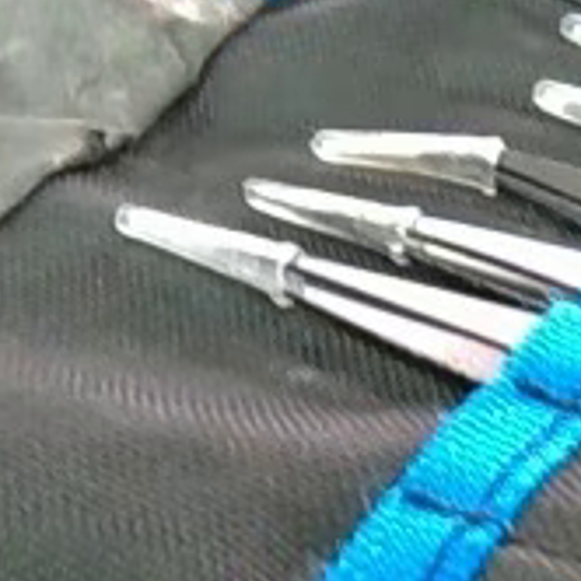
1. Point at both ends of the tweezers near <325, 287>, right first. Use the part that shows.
<523, 359> and <117, 212>
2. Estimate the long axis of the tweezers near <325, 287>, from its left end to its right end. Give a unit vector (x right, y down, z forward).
x=0.80, y=0.28, z=-0.53
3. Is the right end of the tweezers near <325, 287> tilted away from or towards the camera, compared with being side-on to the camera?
Towards the camera
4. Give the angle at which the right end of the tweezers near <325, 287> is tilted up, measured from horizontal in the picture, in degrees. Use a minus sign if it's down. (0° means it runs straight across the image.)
-20
